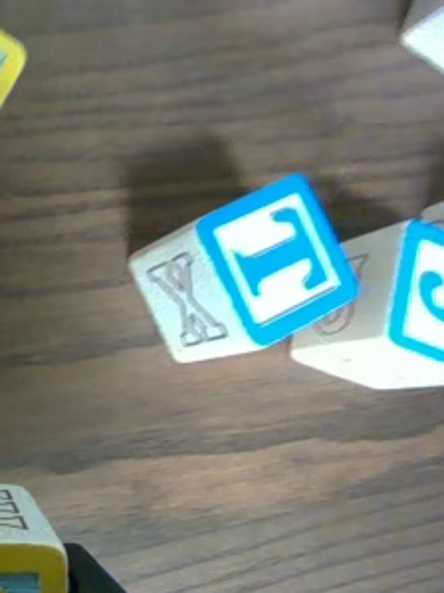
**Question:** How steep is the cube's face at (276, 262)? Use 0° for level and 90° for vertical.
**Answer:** 1 degree

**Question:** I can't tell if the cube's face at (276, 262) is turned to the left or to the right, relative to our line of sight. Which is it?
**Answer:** right

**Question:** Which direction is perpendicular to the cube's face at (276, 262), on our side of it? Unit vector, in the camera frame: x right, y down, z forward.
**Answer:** [0.55, -0.19, -0.81]

